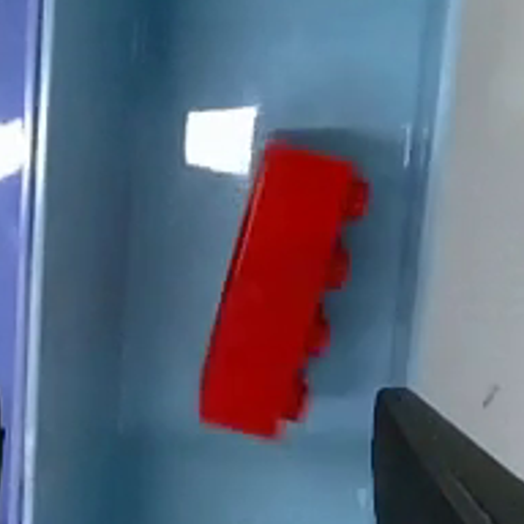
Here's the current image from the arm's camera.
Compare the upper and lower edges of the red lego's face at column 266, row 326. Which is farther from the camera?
lower
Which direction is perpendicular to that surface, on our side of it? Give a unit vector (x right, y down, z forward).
(-0.02, 0.18, -0.98)
